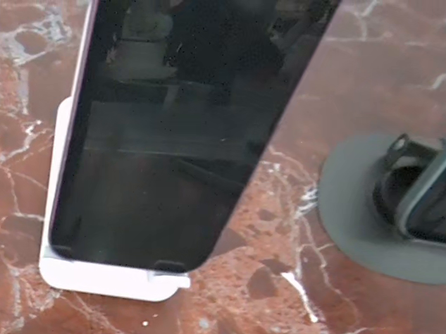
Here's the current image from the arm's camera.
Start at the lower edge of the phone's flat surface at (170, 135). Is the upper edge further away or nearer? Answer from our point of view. Nearer
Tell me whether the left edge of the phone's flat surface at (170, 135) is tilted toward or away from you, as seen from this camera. Toward me
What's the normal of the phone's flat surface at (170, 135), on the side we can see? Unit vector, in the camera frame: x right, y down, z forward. (0.19, 0.49, -0.85)
